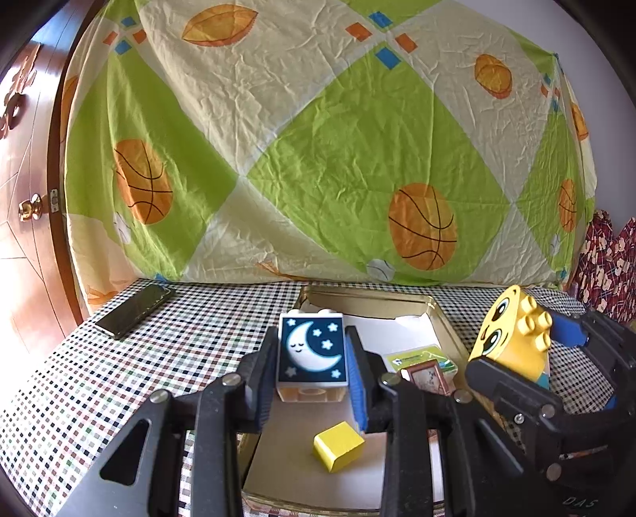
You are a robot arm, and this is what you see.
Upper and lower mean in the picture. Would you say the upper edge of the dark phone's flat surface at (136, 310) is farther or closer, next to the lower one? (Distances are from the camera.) Farther.
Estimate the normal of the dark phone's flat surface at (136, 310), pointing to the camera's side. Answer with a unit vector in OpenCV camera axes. [0.05, -0.94, -0.35]
